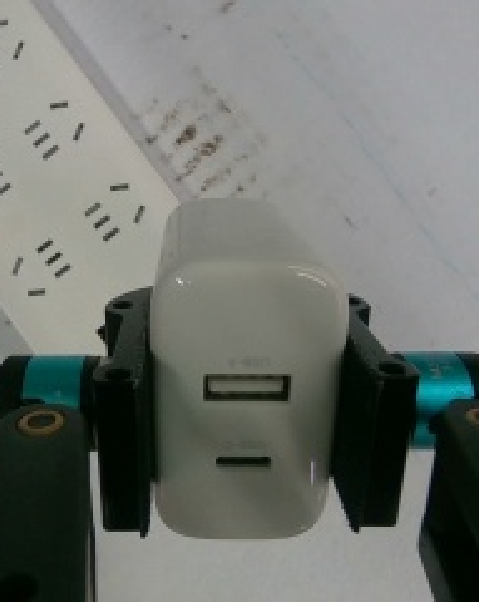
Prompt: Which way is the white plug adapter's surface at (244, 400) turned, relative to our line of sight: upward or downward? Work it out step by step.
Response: Normal (right, down, forward): (0.13, 0.31, -0.94)
Result: downward

